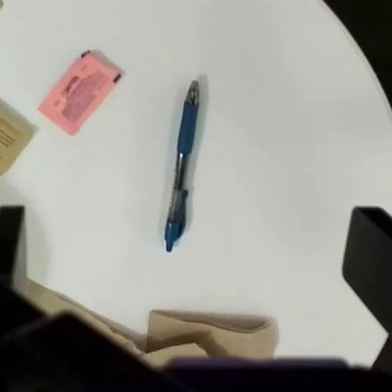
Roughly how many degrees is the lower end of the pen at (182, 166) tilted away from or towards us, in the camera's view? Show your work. Ends: lower (171, 252); upper (193, 80)
Axis, upper to lower (right, down, forward): x=-0.12, y=0.89, z=0.44
Result: Away from us by 24°.
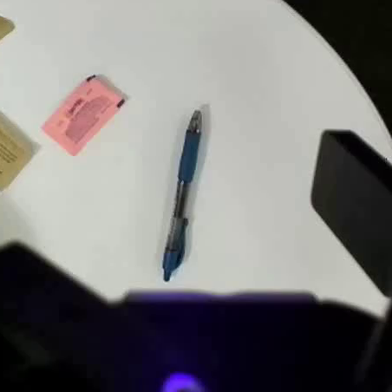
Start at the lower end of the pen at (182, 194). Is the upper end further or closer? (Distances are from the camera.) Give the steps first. Ends: upper (195, 110); lower (169, 282)
Axis, lower to upper (right, down, forward): x=0.16, y=-0.89, z=-0.43
Result: Closer.
